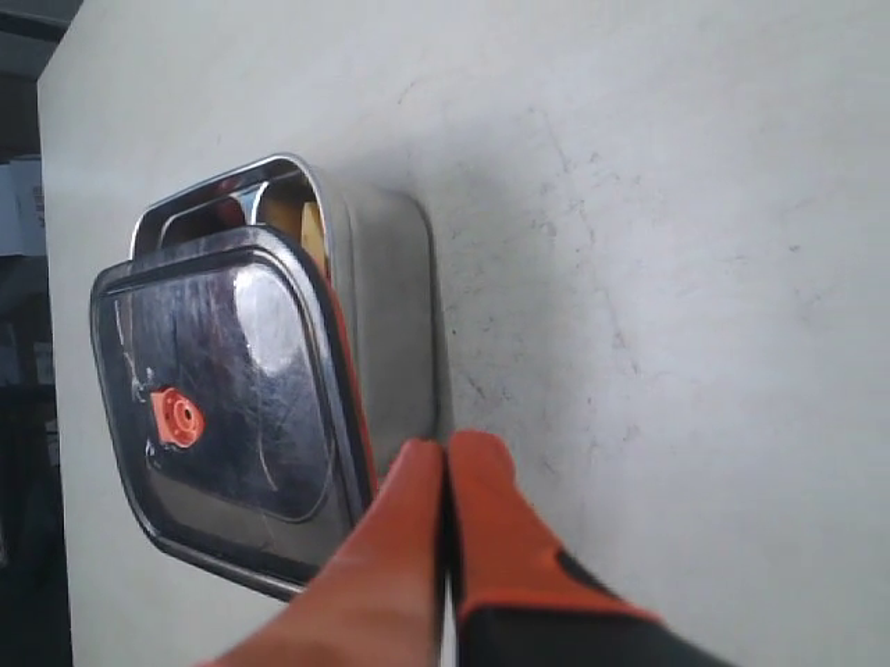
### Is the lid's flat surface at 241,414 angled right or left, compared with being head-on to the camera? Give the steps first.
Normal (right, down, forward): x=-0.66, y=0.14, z=-0.73
Result: Left.

